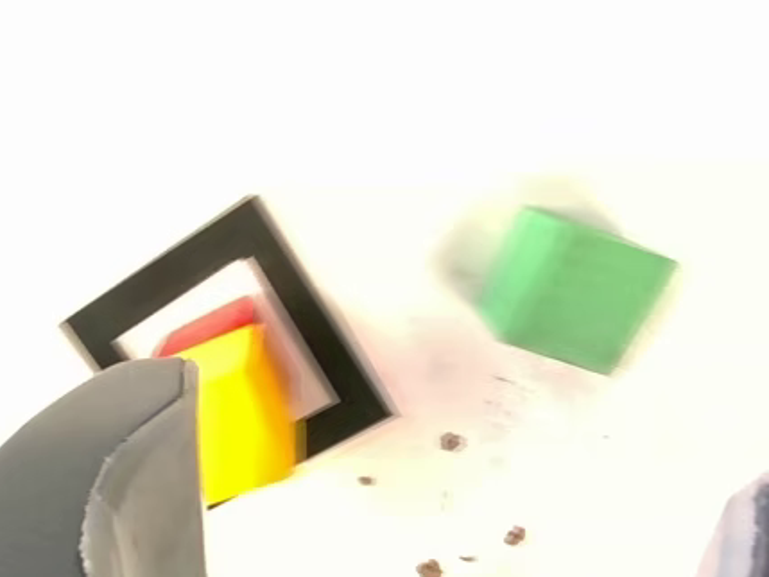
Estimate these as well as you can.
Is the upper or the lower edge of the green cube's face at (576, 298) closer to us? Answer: upper
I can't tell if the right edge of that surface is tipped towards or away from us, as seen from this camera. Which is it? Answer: away
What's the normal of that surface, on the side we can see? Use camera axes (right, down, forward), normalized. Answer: [0.08, 0.22, -0.97]
